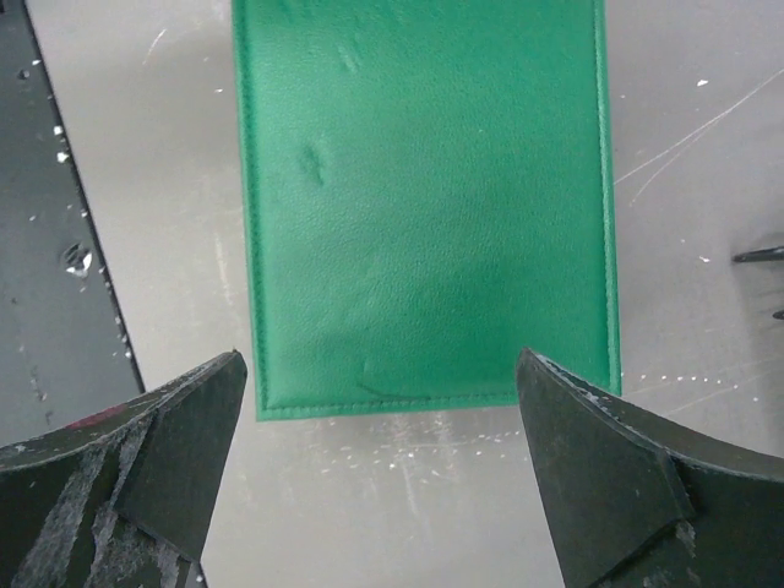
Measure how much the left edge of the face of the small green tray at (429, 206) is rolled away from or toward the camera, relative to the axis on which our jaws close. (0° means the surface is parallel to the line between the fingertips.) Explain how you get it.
Normal (right, down, forward): (0.03, 0.05, -1.00)
Line between the fingertips: (1.00, 0.01, 0.01)
Result: Toward by 1 degree
